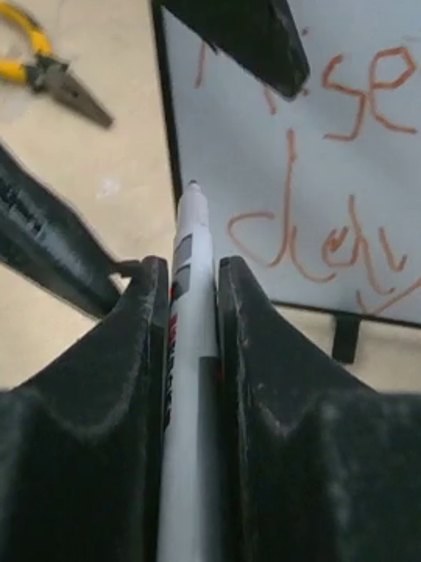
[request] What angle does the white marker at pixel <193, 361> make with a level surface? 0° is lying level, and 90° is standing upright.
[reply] 38 degrees
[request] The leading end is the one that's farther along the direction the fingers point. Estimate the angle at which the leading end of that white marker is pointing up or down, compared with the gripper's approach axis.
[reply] 24 degrees down
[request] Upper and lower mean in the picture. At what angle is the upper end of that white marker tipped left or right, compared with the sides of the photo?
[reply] 0 degrees
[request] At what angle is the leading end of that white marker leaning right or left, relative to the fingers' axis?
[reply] 0 degrees
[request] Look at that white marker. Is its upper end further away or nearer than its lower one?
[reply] further away
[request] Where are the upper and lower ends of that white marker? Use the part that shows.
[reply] <194, 182> and <191, 561>
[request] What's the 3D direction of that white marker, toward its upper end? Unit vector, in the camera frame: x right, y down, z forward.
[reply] x=-0.02, y=-0.50, z=0.87
